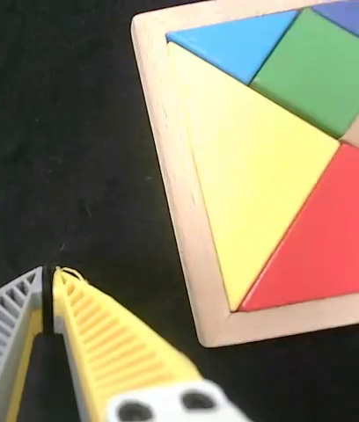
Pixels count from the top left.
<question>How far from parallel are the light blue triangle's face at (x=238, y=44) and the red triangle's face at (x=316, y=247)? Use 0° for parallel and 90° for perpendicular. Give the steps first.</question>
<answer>Normal (right, down, forward): (0.21, -0.14, -0.97)
Other normal: (0.20, -0.12, -0.97)
Result: 1 deg</answer>
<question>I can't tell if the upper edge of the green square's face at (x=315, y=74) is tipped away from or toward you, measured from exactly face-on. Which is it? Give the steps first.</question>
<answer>Normal (right, down, forward): (0.20, -0.16, -0.97)
Result: away</answer>
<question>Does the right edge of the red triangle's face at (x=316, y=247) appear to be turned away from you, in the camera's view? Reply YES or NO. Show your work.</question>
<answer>Normal (right, down, forward): (0.20, -0.12, -0.97)
Result: YES</answer>
